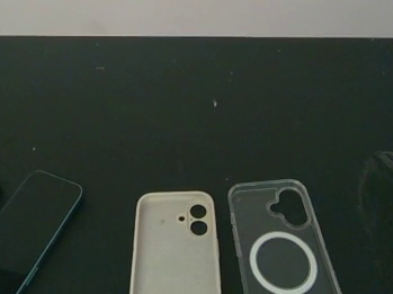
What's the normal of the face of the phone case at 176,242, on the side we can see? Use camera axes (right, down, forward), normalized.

x=-0.06, y=-0.65, z=-0.76

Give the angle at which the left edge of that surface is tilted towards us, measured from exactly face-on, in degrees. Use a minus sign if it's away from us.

-5

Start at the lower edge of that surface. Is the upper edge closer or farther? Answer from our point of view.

farther

